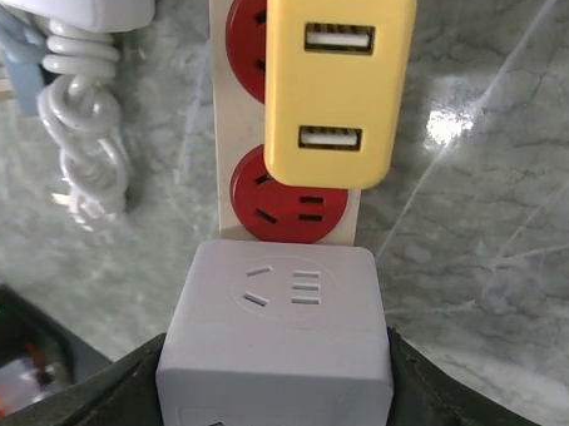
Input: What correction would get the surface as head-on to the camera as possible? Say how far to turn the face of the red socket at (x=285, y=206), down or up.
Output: turn it up by 29°
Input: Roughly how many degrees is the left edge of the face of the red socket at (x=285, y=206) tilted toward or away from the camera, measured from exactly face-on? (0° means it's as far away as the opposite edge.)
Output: away by 4°
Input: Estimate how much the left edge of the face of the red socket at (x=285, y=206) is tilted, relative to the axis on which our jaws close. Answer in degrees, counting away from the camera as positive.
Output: 2
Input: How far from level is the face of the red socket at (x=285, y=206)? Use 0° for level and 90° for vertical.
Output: 35°
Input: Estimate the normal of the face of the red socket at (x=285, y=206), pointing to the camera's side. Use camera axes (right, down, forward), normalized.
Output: (-0.06, 0.49, -0.87)
